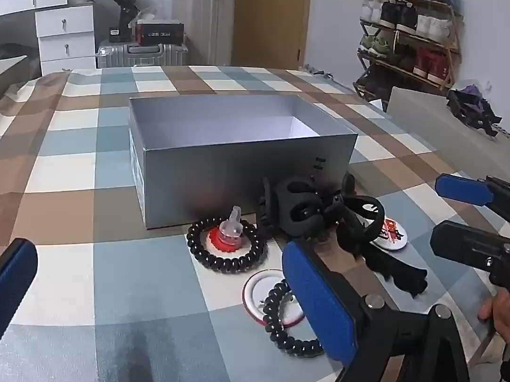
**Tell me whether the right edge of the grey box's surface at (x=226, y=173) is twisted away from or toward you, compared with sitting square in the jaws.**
away from me

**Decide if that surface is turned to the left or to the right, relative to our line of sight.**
to the right

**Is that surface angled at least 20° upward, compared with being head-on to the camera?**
no

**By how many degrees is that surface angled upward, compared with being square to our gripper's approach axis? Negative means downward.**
-15

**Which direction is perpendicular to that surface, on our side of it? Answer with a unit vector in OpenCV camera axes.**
(0.45, 0.59, -0.67)

